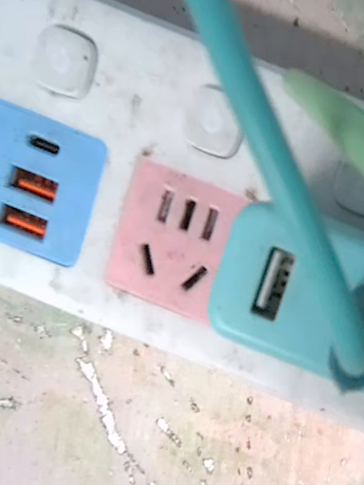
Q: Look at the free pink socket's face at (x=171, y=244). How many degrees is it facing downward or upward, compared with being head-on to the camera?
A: Down by 3°.
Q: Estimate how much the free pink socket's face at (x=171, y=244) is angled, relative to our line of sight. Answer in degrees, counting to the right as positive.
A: -21
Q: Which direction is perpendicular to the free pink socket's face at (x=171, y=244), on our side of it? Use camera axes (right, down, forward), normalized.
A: [-0.34, 0.04, -0.94]
